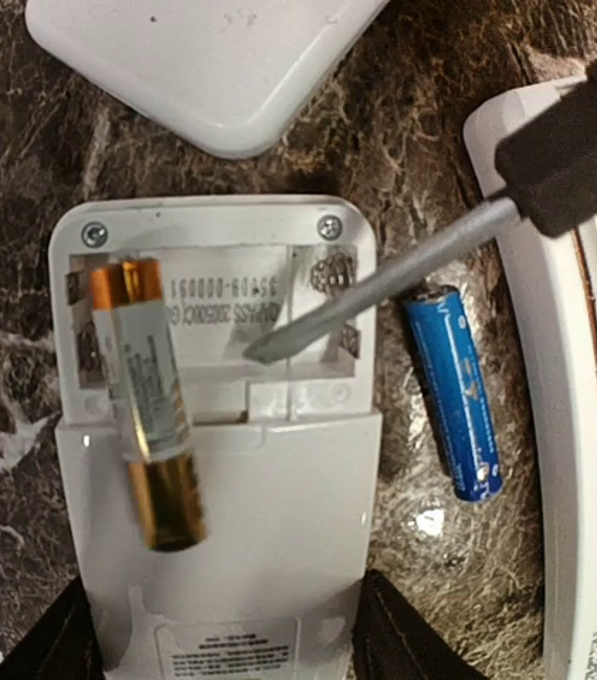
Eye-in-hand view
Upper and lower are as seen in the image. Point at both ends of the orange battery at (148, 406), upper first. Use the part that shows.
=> (121, 261) and (180, 550)
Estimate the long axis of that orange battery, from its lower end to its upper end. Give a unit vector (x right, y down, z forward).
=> [-0.15, -0.98, -0.13]
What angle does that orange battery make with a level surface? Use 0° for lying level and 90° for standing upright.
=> 5°.
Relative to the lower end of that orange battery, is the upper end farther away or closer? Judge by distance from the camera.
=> Closer.
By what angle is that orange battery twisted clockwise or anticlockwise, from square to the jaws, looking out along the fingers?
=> Anticlockwise by 9°.
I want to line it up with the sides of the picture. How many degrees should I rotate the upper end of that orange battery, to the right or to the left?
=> Turn it right by 12°.
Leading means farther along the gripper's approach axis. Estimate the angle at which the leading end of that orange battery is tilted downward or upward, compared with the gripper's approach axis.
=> Up by 72°.
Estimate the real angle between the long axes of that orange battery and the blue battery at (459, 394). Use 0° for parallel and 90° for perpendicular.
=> 11°.
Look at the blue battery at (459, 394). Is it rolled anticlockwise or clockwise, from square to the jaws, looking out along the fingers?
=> Anticlockwise.
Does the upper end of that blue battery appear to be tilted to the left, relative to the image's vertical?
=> Yes.
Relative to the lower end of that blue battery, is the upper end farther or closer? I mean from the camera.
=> Closer.
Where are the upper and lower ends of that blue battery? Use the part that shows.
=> (431, 288) and (479, 501)
